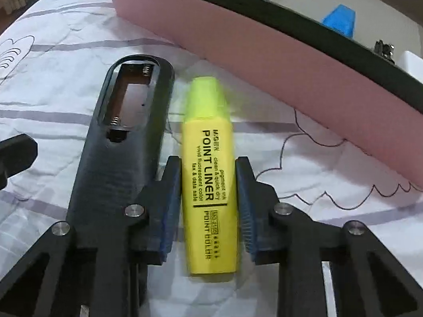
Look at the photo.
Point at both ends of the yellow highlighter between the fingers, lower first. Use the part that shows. column 213, row 273 and column 207, row 76
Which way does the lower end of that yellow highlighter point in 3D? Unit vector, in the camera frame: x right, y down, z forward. (0.03, 0.95, -0.31)
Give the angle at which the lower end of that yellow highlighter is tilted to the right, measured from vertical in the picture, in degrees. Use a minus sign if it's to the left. 2
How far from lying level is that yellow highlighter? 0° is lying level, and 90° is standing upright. 4°.
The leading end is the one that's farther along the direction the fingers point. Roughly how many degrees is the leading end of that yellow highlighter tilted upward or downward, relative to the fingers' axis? Upward by 44°.
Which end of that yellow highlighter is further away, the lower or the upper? The upper end.
